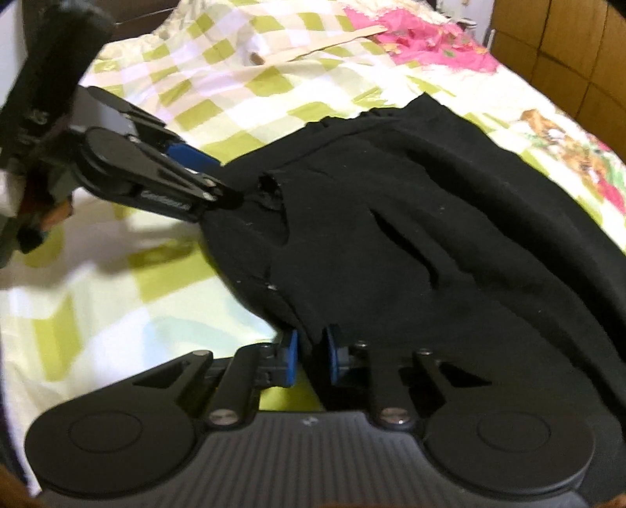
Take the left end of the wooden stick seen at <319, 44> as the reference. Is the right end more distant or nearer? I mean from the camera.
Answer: more distant
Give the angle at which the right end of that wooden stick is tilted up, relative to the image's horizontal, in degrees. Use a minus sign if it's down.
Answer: 17
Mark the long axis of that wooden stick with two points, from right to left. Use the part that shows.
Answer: <386, 28> and <254, 68>
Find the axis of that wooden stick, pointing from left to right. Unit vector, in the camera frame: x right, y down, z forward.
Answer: [0.63, -0.65, 0.41]
